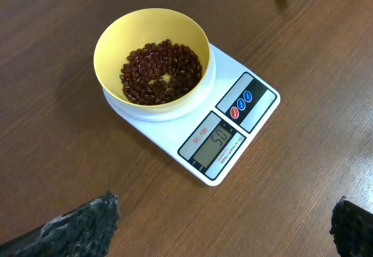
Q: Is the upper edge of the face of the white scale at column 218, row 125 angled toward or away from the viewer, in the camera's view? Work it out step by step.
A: Normal (right, down, forward): [-0.02, -0.26, -0.97]
Result: away
